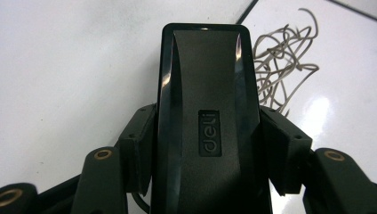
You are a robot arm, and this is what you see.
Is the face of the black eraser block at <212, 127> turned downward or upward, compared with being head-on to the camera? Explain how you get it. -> Normal (right, down, forward): x=0.04, y=-0.32, z=-0.95
Result: upward
